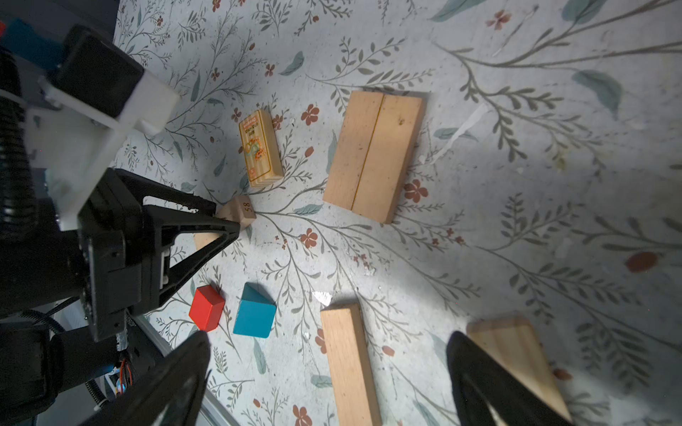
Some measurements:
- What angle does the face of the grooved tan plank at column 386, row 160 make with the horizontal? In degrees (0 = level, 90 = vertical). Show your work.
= Normal (right, down, forward): x=-0.43, y=-0.04, z=-0.90
Up: x=-0.45, y=-0.04, z=-0.89
Result: 1°
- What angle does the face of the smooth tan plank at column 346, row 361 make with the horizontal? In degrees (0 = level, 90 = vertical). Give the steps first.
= Normal (right, down, forward): x=-0.44, y=-0.03, z=-0.90
Up: x=-0.45, y=-0.04, z=-0.89
Result: 1°
